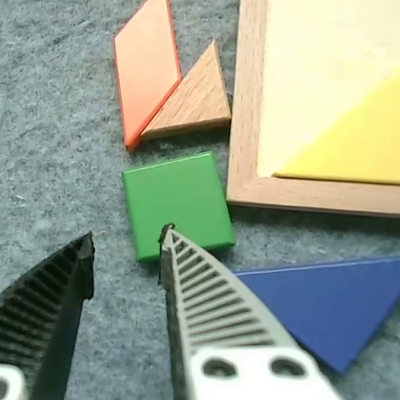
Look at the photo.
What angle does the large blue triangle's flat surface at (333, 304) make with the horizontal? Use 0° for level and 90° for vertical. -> 1°.
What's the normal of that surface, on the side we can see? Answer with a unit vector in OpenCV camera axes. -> (-0.02, -0.21, -0.98)
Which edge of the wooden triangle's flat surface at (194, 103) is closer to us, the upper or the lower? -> Lower.
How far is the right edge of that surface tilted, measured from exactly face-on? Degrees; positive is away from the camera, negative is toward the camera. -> -2
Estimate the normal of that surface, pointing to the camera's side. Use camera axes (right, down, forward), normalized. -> (-0.01, -0.21, -0.98)
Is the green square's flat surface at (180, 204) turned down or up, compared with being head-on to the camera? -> Up.
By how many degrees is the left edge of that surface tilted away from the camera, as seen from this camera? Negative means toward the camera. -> 3
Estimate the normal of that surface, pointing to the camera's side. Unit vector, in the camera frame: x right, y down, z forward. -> (-0.01, -0.21, -0.98)
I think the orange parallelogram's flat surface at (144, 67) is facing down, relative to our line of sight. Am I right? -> No.
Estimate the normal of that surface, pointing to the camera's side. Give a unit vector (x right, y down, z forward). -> (-0.05, -0.21, -0.98)
